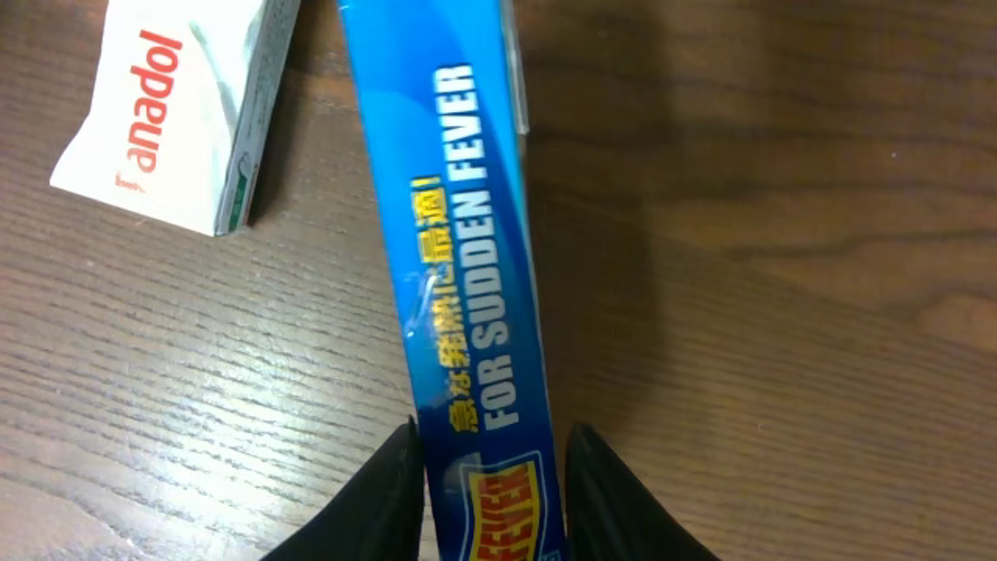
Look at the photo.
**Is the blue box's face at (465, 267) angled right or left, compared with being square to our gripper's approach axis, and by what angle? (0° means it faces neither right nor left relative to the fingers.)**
Right by 5°.

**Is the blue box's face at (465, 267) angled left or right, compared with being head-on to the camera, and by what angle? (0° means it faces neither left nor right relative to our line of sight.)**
Right by 1°.

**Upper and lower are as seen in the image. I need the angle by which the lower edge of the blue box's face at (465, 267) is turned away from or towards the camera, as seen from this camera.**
Away from the camera by 2°.

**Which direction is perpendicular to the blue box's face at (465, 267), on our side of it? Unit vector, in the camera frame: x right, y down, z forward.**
x=0.09, y=0.06, z=-0.99

